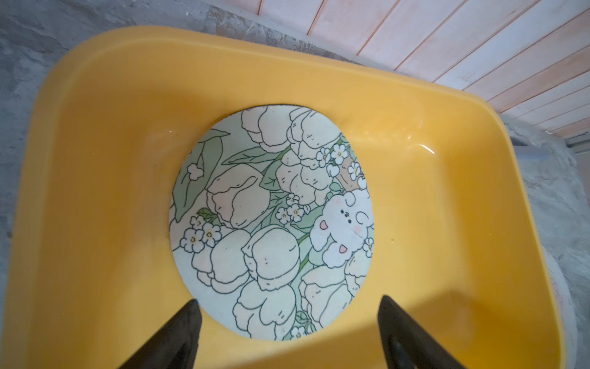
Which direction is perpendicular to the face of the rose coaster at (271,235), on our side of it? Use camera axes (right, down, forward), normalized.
[0.34, -0.19, -0.92]
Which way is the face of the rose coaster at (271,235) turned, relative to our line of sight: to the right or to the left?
to the right
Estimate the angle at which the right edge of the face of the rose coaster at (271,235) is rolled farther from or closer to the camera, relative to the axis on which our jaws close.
farther from the camera by 19°
